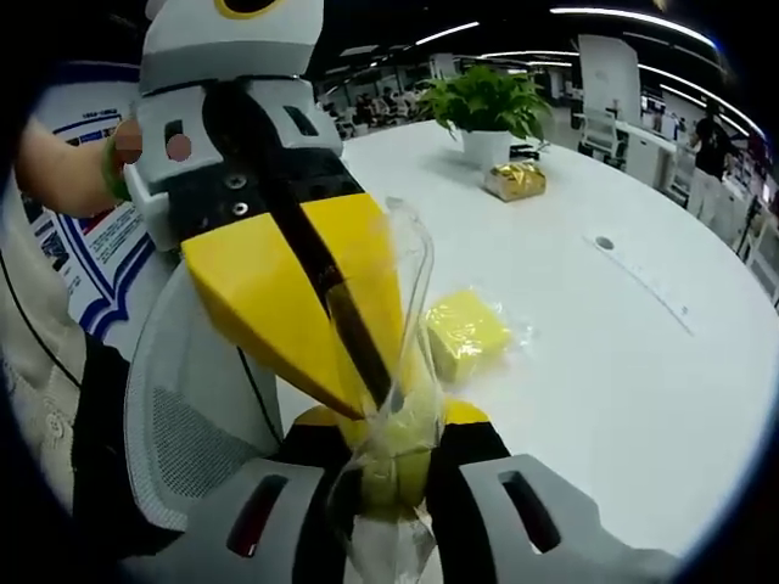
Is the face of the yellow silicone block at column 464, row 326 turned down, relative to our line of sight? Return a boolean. false
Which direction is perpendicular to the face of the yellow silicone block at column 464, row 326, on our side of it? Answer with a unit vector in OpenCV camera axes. (-0.19, -0.71, -0.68)
